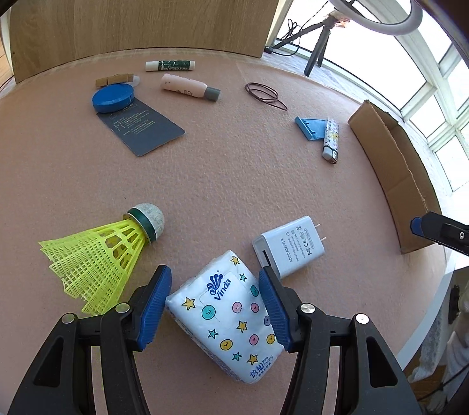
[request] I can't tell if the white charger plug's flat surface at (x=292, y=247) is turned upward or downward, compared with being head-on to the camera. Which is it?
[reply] upward
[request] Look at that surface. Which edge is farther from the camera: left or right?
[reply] the right edge
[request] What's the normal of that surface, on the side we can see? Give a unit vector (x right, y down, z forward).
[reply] (0.27, -0.40, -0.87)
